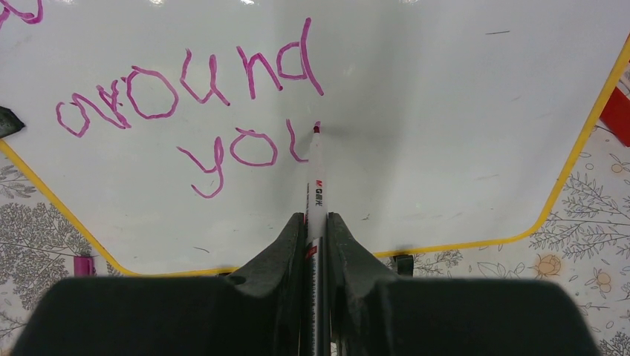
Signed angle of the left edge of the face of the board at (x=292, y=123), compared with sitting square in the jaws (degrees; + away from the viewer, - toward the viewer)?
-2
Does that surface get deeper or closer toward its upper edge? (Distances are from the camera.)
Closer.
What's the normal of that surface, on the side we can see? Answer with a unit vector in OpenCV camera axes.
x=0.02, y=0.63, z=-0.78
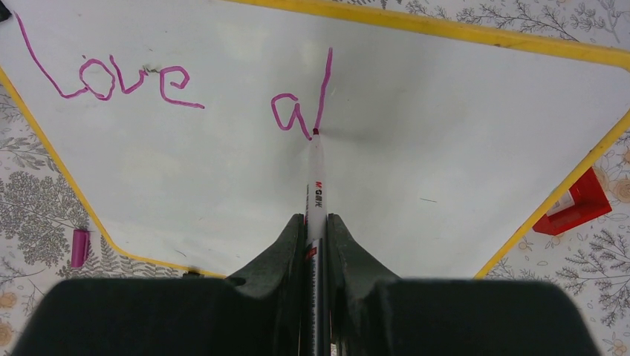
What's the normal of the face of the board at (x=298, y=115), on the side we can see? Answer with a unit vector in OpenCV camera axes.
x=-0.17, y=0.69, z=-0.71
